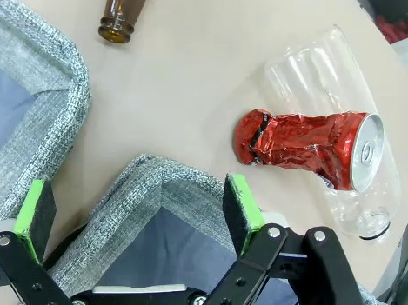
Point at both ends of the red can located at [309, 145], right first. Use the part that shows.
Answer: [382, 155] and [234, 133]
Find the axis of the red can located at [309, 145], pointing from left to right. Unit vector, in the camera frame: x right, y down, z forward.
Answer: (0.51, 0.15, -0.85)
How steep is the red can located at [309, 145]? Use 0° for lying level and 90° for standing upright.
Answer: 79°
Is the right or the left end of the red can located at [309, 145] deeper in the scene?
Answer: The left end
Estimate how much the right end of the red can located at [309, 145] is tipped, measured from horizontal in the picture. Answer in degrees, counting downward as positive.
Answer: 9
